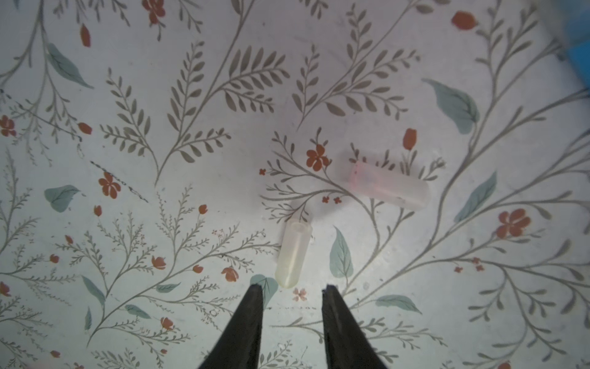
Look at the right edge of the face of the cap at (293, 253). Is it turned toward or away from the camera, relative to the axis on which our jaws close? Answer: Toward the camera
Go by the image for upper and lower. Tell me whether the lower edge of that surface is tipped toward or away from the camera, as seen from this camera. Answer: Away from the camera
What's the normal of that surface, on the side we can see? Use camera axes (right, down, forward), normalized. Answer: (-0.15, 0.28, -0.95)
